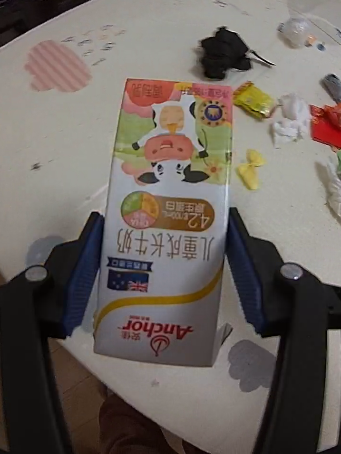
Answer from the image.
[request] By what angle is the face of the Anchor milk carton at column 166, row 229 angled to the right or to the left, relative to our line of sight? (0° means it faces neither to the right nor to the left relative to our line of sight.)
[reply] 1 degree to the left.
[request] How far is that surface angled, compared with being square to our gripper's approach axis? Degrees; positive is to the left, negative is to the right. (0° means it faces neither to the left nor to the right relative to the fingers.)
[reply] 3
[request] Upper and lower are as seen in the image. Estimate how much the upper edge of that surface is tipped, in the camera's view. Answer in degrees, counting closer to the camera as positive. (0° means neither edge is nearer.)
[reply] -2
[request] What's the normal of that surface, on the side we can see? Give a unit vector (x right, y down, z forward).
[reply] x=-0.01, y=-0.04, z=-1.00
